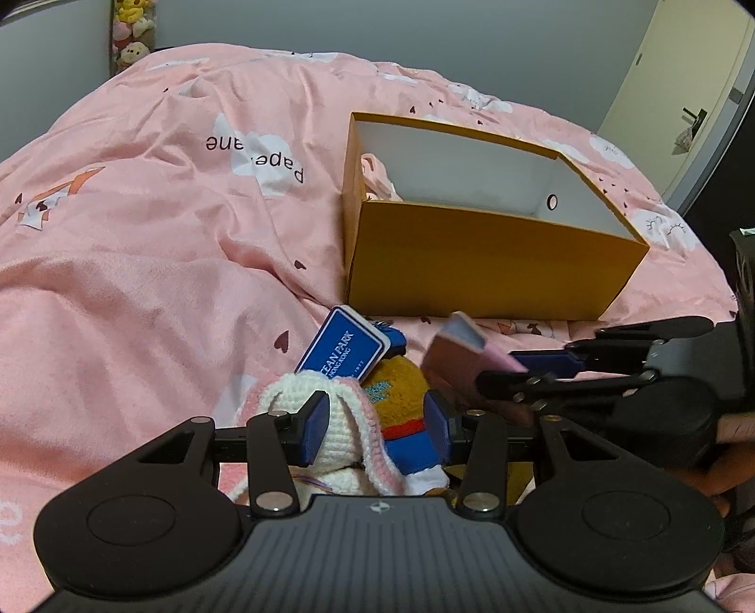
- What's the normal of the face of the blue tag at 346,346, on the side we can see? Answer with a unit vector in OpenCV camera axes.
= x=-0.31, y=-0.16, z=-0.94
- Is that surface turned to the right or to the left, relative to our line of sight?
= Left
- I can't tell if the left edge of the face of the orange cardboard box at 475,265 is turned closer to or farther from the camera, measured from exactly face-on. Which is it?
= Closer
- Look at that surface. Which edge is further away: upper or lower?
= Lower
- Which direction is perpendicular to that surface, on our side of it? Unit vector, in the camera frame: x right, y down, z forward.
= x=0.11, y=0.71, z=-0.70
